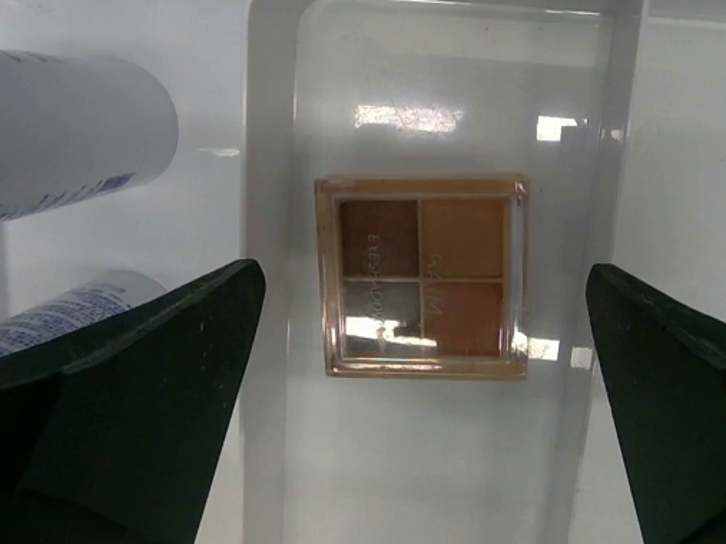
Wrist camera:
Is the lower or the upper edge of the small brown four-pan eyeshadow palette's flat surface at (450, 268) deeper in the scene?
the lower edge
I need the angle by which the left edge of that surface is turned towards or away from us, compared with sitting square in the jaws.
away from us by 7°
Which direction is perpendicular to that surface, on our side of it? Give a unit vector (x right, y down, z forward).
x=-0.26, y=0.26, z=-0.93
